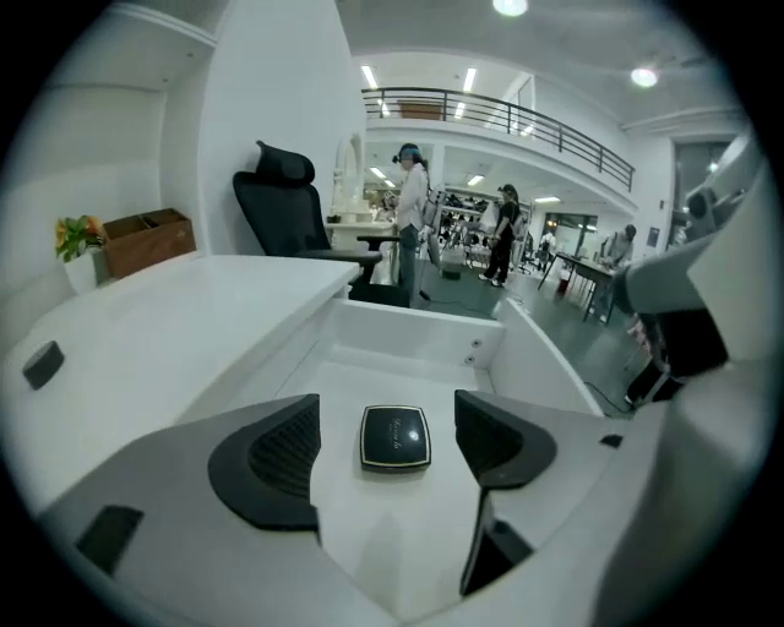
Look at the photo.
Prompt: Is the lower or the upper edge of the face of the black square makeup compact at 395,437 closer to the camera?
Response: The lower edge

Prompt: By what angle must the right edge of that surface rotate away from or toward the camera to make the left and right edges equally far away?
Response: Turn it toward the camera by 5°

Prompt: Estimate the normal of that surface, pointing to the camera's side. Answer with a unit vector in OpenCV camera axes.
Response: x=0.07, y=-0.86, z=-0.50

